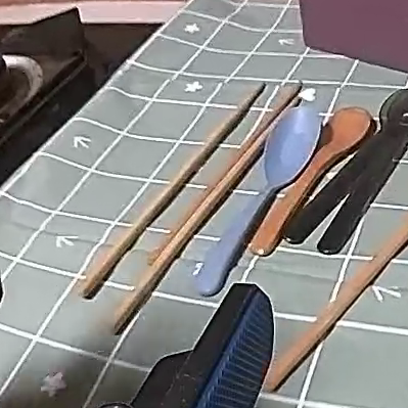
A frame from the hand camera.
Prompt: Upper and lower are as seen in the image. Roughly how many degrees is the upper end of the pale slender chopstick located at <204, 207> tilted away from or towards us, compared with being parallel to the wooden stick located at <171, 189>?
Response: 0°

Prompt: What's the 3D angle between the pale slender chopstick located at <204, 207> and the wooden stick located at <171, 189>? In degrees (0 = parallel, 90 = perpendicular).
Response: 1°

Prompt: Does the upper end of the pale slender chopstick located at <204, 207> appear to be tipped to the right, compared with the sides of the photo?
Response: Yes

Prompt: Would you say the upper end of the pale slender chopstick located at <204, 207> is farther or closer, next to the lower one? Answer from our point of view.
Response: Farther

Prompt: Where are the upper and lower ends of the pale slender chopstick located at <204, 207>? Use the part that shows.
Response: <301, 85> and <113, 332>

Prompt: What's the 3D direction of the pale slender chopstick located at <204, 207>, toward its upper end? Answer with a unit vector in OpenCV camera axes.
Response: (0.49, -0.61, 0.62)

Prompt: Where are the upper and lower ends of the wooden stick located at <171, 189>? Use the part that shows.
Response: <264, 85> and <82, 296>

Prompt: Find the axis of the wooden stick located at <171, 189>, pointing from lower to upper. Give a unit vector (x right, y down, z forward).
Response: (0.49, -0.61, 0.62)

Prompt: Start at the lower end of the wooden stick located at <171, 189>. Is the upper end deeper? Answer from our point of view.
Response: Yes

